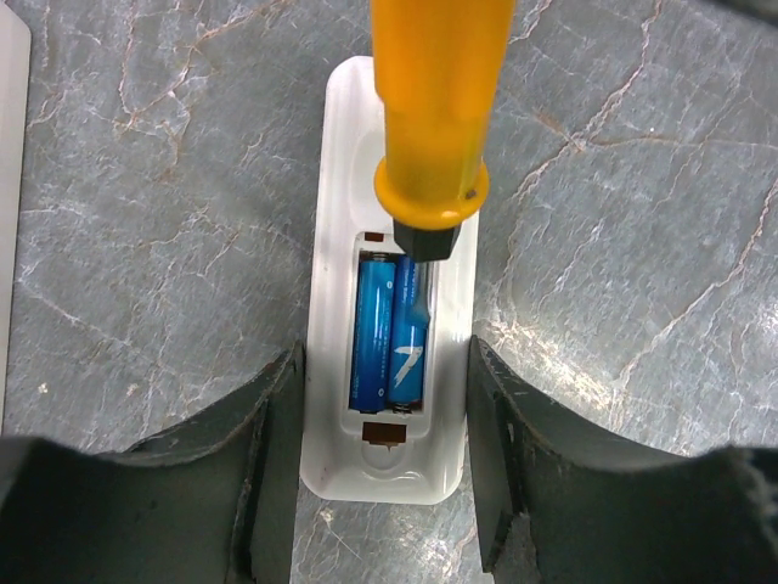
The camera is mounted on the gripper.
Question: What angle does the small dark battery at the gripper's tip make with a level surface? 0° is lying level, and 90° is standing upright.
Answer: 2 deg

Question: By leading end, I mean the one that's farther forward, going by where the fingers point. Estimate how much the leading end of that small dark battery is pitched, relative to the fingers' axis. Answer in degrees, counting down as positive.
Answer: -40

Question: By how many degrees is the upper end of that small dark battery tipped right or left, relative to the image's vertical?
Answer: 5 deg right

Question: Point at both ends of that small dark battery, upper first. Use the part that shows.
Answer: (379,255) and (366,412)

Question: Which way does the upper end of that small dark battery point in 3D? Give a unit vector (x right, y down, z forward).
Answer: (0.08, -1.00, 0.01)

